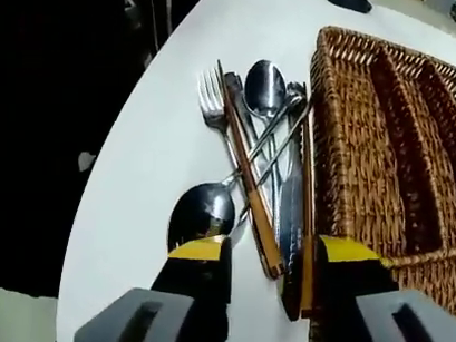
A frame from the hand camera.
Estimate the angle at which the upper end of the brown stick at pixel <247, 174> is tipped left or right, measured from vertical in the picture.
Left by 16 deg.
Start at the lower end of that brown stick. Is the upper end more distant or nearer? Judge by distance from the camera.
More distant.
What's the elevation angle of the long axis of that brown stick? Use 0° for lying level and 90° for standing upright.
4 deg.
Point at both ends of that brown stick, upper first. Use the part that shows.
<220, 69> and <279, 276>
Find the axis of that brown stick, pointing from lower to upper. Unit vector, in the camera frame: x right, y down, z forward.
(-0.19, -0.83, 0.52)
